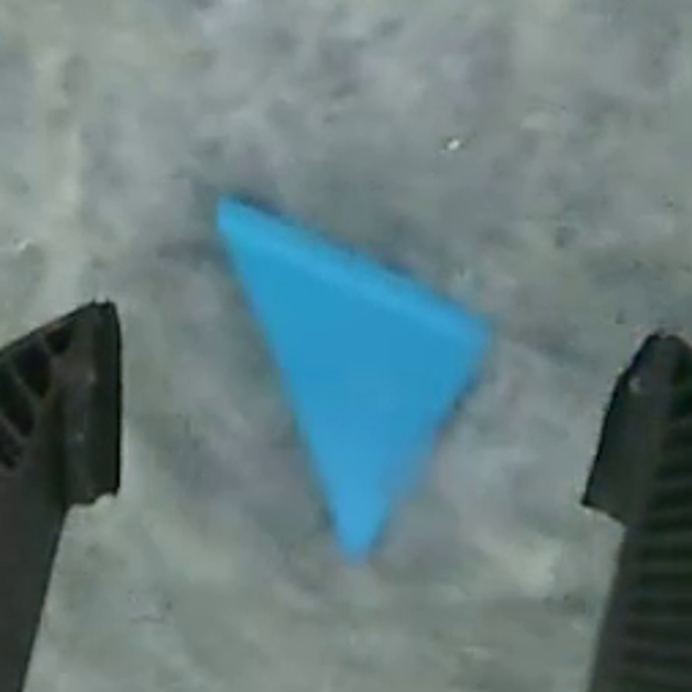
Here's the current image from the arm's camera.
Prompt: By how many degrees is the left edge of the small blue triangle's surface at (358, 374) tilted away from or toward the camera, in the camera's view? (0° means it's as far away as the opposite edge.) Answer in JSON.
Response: {"direction": "toward", "degrees": 2}

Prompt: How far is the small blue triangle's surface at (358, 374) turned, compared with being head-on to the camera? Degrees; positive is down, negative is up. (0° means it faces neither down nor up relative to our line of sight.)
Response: 25

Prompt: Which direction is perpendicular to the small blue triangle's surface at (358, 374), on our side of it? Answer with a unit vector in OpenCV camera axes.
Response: [0.02, 0.40, -0.92]

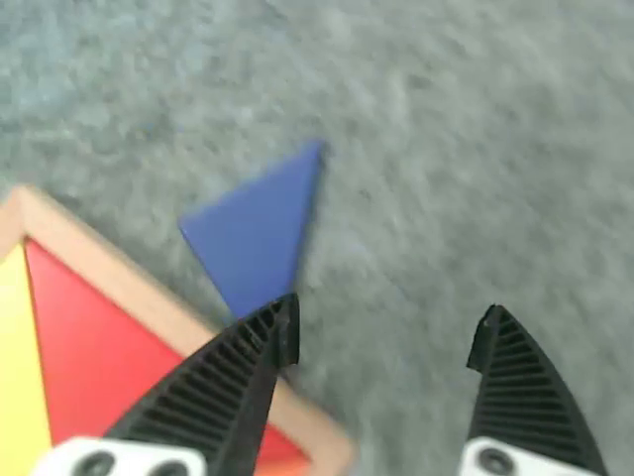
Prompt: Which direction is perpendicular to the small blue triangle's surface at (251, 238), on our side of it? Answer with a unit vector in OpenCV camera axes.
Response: [0.16, 0.00, -0.99]

